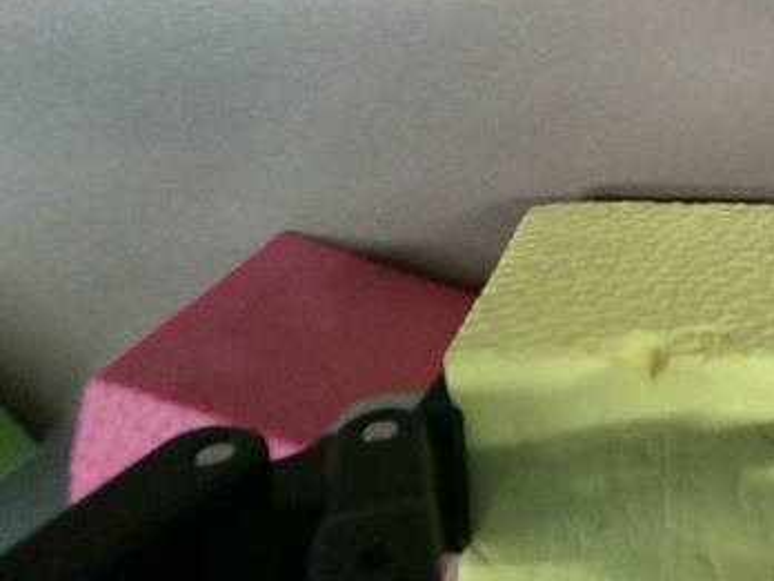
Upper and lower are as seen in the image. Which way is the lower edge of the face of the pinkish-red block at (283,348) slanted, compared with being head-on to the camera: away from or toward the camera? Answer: toward
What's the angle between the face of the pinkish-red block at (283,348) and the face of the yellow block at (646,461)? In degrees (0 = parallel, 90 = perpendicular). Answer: 87 degrees
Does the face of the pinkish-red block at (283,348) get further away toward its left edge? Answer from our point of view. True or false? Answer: false
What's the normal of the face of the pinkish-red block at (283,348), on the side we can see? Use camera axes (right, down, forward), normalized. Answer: (0.15, -0.85, -0.50)
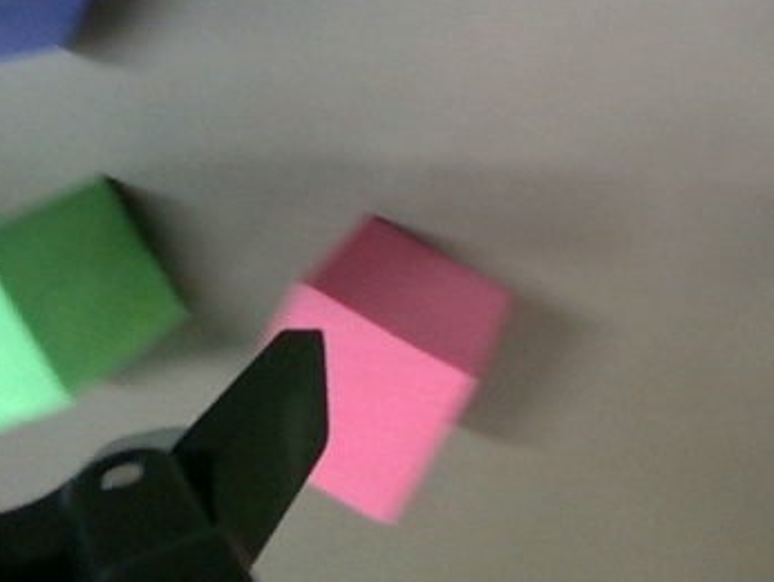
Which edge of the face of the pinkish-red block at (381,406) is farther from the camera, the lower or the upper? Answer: lower
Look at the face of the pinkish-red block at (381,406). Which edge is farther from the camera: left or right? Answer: left
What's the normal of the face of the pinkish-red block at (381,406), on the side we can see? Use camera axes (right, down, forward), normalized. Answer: (-0.29, 0.41, -0.87)
